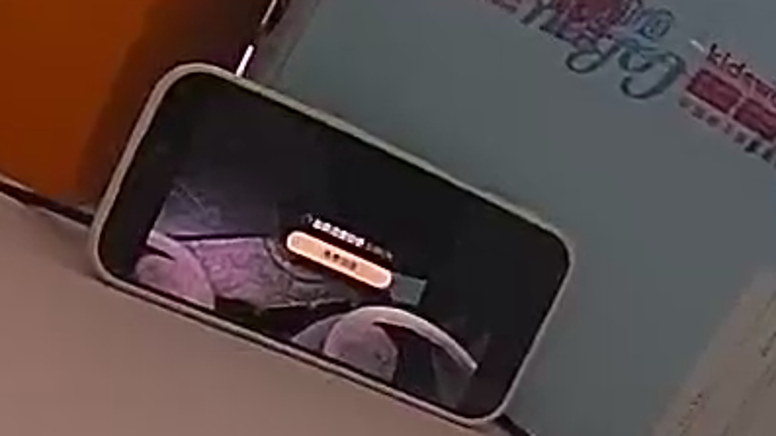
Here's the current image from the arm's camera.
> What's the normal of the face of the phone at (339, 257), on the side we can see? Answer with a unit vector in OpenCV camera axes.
[0.31, 0.14, -0.94]
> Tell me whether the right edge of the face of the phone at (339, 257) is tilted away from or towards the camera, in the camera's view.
Away
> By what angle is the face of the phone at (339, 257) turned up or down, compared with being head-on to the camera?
10 degrees down
